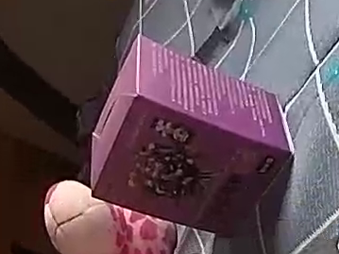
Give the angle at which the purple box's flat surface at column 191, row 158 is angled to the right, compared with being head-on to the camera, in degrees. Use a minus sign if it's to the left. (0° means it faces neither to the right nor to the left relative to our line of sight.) 5
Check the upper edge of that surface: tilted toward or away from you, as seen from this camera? toward me
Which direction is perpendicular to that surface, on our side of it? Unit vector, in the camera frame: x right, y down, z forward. [0.02, 0.69, -0.72]
